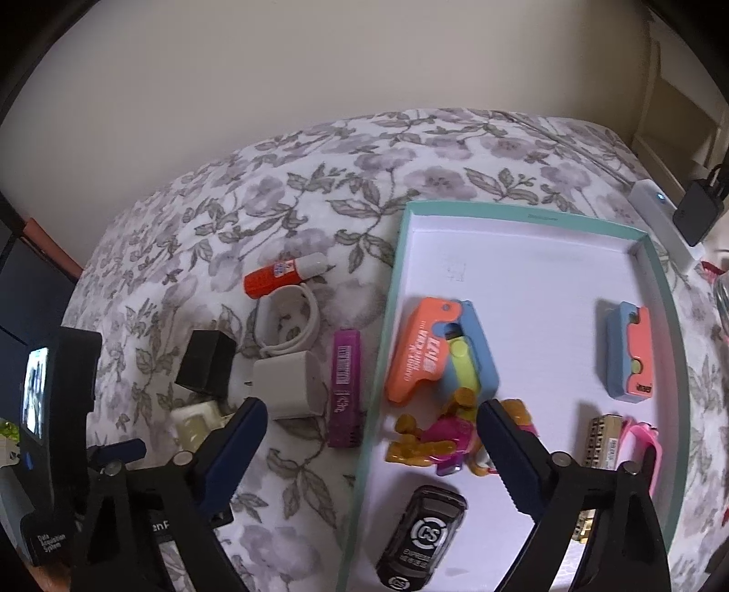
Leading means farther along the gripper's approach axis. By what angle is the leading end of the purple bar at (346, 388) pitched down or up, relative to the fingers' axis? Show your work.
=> Ends: upper (347, 328); lower (345, 448)
Axis, lower to upper (right, down, forward): x=0.00, y=-0.86, z=0.51
Fingers: x=0.02, y=-0.17, z=0.99
Result: 50 degrees up
